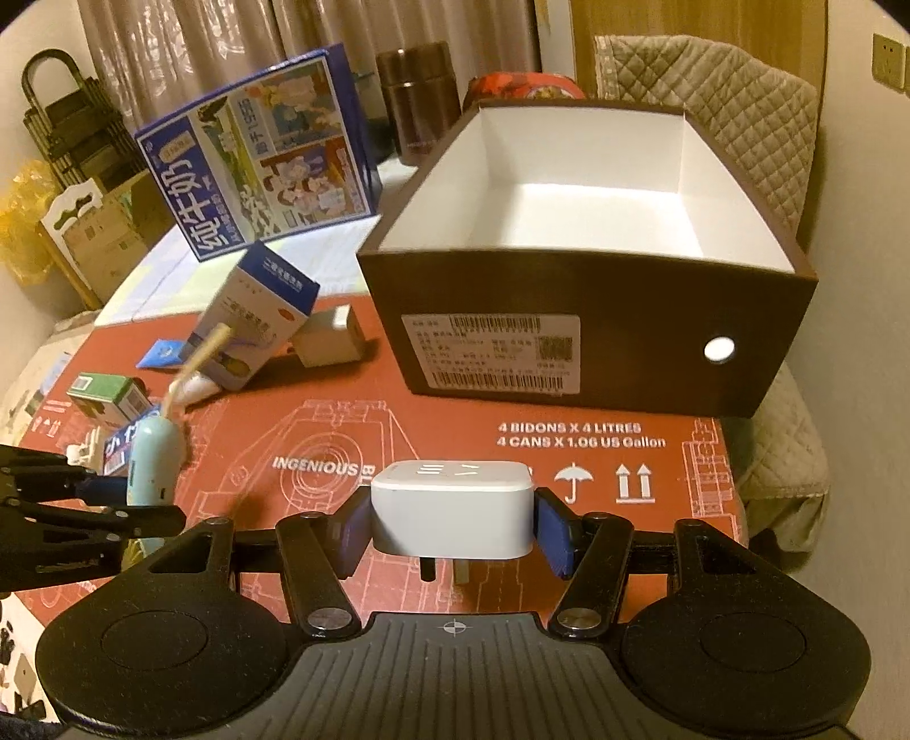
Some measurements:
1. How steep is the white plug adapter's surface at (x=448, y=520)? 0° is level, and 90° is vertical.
45 degrees
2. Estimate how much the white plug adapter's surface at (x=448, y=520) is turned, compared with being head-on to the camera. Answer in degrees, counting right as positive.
-9
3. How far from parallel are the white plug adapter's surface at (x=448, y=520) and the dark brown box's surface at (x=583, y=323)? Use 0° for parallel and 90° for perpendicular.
45 degrees
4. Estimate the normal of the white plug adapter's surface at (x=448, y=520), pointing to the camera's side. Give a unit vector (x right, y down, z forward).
x=-0.14, y=0.06, z=-0.99
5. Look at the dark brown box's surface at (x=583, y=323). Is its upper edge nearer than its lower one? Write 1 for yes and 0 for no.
1
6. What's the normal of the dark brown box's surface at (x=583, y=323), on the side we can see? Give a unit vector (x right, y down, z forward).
x=-0.23, y=0.74, z=-0.64
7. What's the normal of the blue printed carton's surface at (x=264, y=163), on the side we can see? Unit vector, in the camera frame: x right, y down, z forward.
x=0.03, y=0.75, z=-0.66
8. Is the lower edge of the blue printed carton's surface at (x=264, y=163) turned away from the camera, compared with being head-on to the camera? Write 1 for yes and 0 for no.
1
